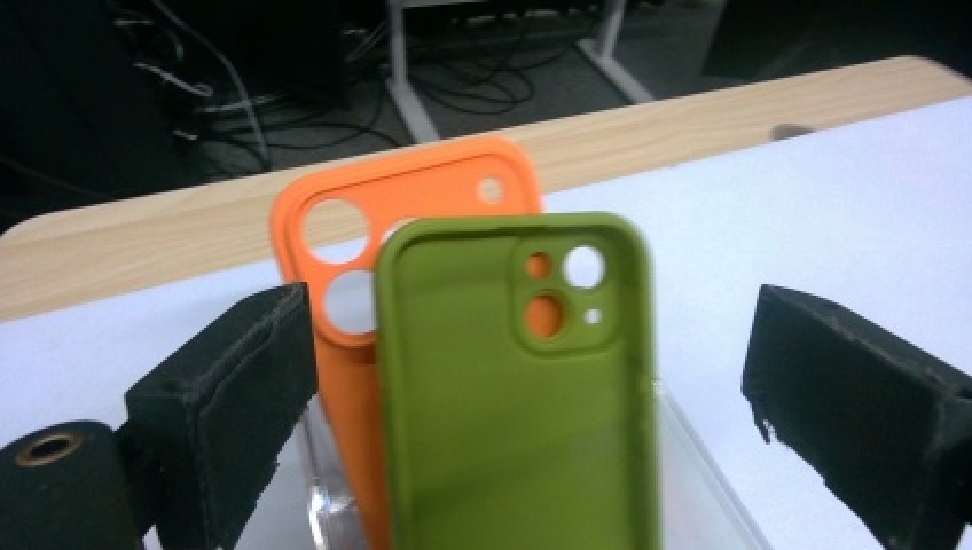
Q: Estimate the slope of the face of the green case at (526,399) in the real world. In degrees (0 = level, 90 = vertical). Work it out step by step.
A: Normal (right, down, forward): x=0.23, y=0.04, z=-0.97
Up: x=0.05, y=-0.63, z=-0.78
Result: 42 degrees
